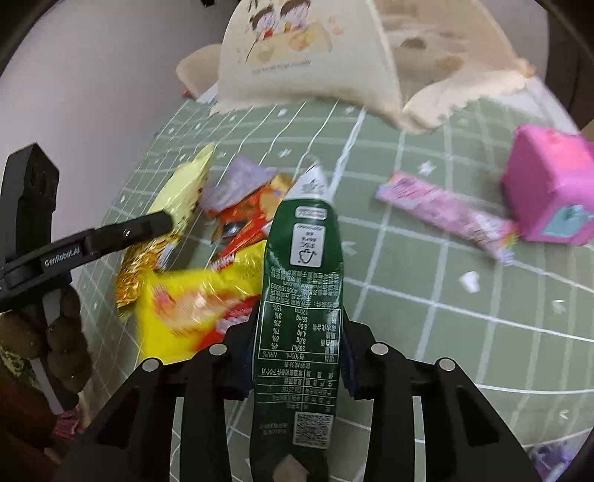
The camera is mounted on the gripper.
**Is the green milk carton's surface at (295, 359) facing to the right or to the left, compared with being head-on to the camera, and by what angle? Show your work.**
Normal (right, down, forward): [0.05, -0.45, -0.89]
Result: 2° right

